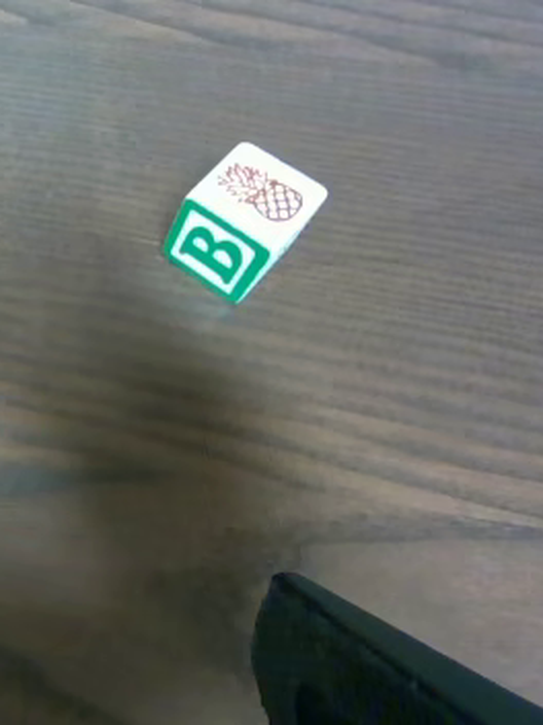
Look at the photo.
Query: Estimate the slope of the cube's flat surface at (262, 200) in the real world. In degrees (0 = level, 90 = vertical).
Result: 1°
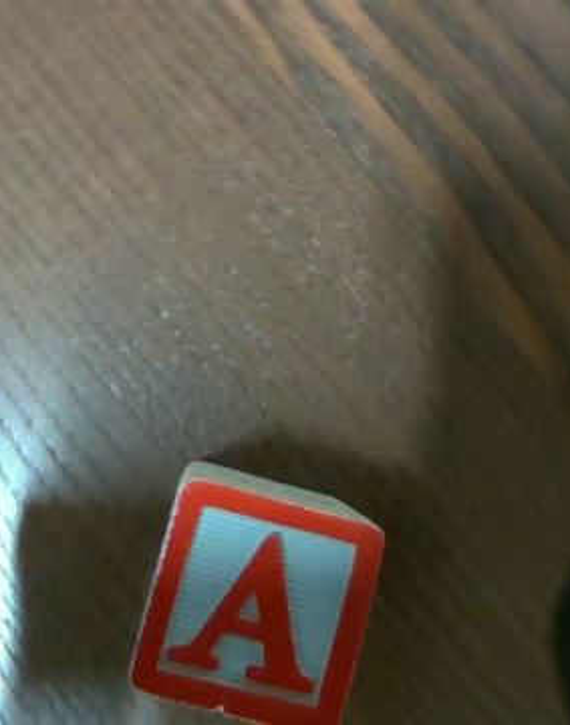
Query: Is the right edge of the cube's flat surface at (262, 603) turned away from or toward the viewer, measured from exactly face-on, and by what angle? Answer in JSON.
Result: {"direction": "away", "degrees": 6}
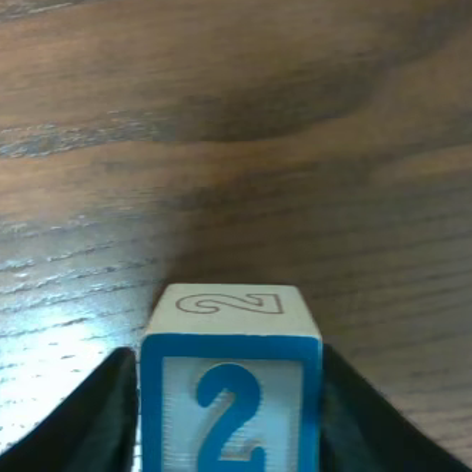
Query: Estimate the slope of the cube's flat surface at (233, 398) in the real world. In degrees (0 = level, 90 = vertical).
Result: 7°
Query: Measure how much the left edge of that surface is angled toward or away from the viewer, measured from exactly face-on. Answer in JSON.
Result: {"direction": "toward", "degrees": 1}
